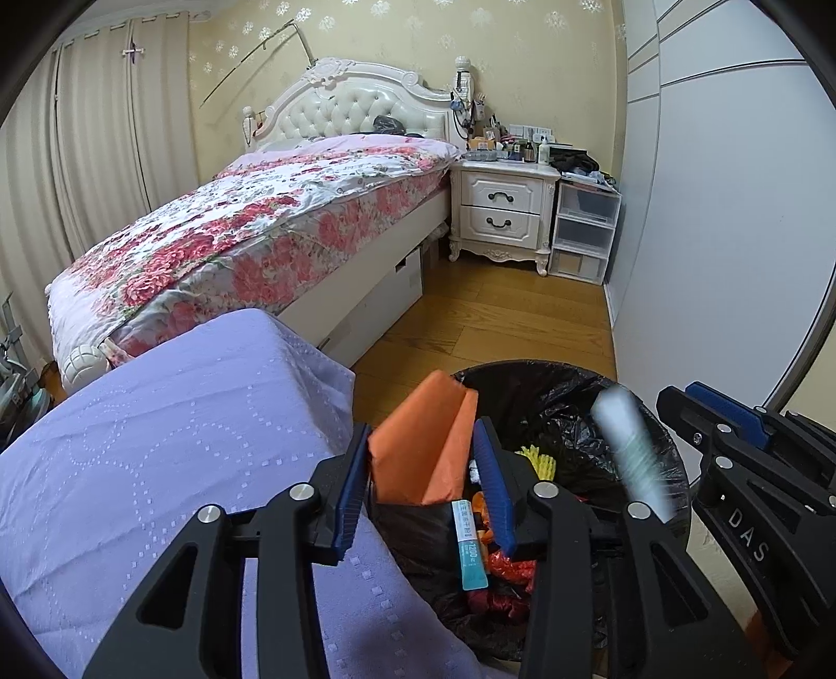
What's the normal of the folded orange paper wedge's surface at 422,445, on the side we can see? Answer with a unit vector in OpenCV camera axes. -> (0.46, -0.48, -0.74)
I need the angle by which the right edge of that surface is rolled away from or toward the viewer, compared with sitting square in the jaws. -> Away from the viewer by 27°.
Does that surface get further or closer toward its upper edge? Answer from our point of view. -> Further.
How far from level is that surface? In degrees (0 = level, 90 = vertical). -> 35°.
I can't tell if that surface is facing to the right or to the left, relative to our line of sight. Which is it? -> To the right.
